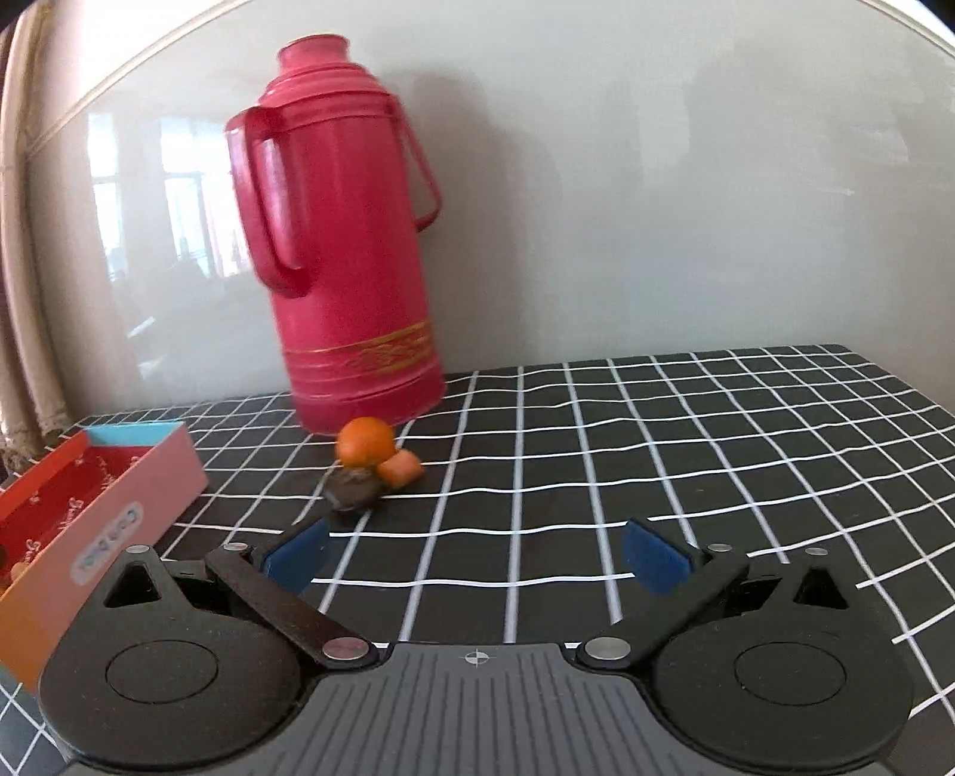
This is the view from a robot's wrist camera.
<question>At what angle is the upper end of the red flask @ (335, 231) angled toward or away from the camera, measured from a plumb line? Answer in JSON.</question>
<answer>{"direction": "toward", "degrees": 1}</answer>
